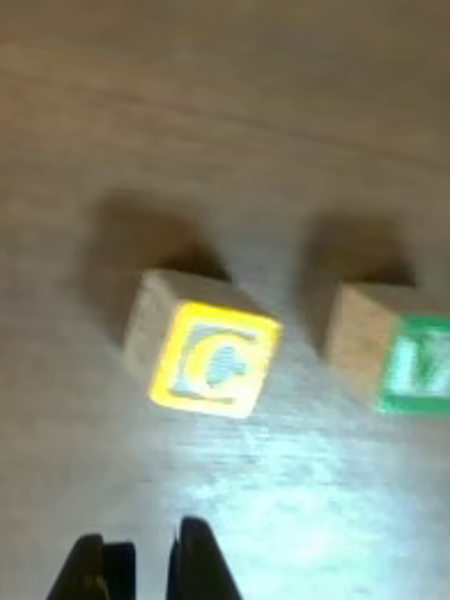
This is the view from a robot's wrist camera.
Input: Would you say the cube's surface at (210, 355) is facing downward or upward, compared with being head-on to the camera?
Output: down
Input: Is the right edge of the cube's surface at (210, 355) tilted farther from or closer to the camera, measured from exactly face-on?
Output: farther
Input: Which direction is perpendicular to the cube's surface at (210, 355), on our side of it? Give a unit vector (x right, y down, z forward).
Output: (0.35, 0.34, -0.87)
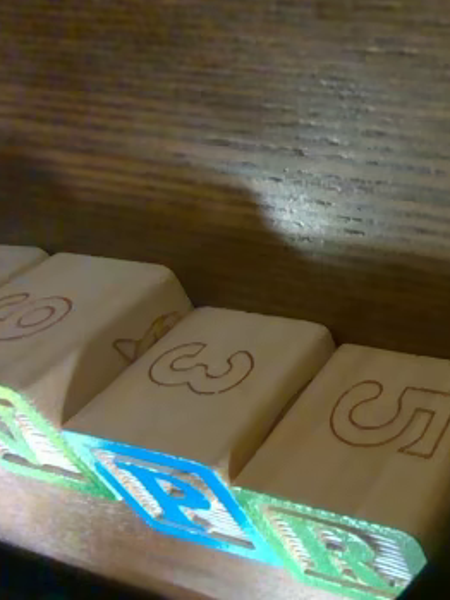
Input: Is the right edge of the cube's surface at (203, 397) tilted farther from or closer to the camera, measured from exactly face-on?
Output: closer
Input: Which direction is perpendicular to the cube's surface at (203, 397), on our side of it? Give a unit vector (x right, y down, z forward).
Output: (-0.31, -0.78, -0.54)
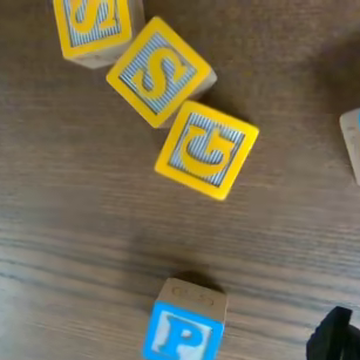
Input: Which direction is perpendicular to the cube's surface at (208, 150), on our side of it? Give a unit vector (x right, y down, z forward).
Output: (-0.14, 0.11, -0.98)
